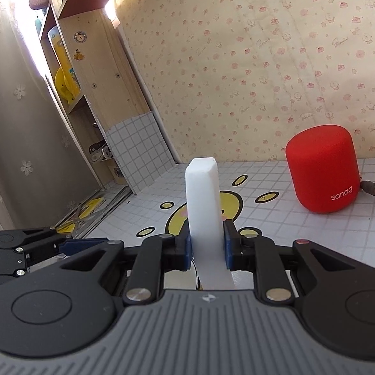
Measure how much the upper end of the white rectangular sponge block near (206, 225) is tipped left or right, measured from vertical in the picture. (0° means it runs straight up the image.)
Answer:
7 deg left
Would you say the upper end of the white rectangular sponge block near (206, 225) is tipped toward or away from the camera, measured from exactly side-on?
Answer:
toward
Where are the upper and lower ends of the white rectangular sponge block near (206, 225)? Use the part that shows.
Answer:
(198, 157) and (215, 292)
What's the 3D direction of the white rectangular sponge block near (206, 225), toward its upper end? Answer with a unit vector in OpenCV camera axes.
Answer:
(-0.12, -0.99, -0.10)
